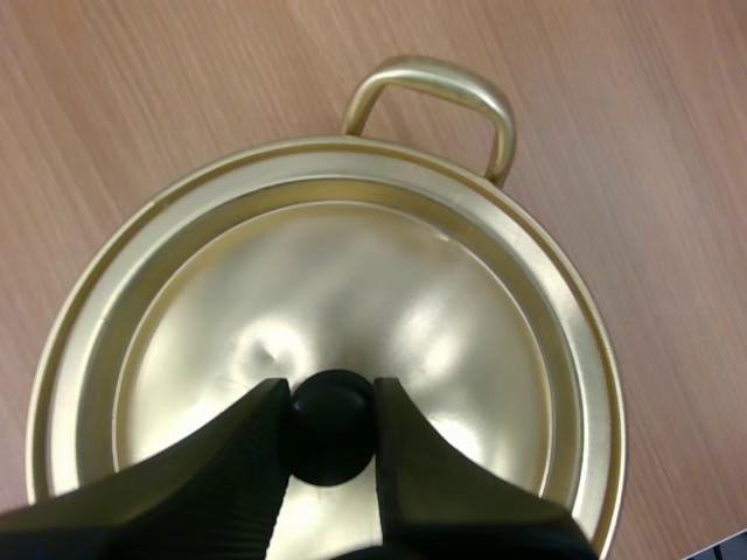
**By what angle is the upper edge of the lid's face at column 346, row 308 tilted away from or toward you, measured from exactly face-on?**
toward me by 3 deg

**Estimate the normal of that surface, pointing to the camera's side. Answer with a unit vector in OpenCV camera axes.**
[0.01, 0.00, -1.00]

